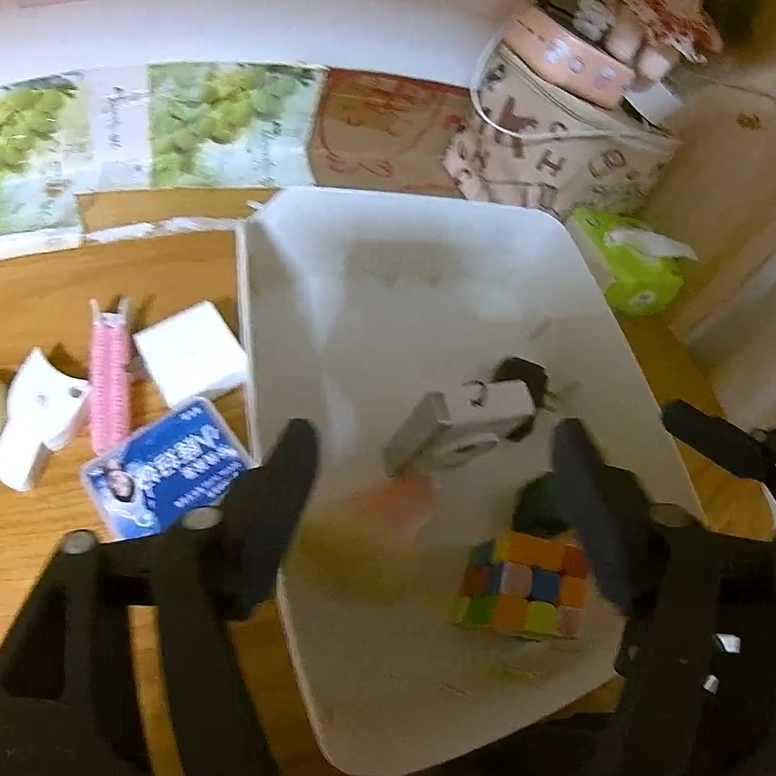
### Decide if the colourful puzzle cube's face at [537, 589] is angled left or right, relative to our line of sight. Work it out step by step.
Normal (right, down, forward): (0.26, -0.46, -0.85)
Result: right

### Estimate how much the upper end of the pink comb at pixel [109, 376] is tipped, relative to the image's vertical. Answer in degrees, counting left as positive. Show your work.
Ends: upper [113, 297]; lower [111, 456]
Result: -1

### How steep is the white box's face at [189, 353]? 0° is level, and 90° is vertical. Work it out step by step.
Normal (right, down, forward): (0.28, -0.44, -0.86)
Up: (0.27, -0.45, -0.85)
Result: 1°

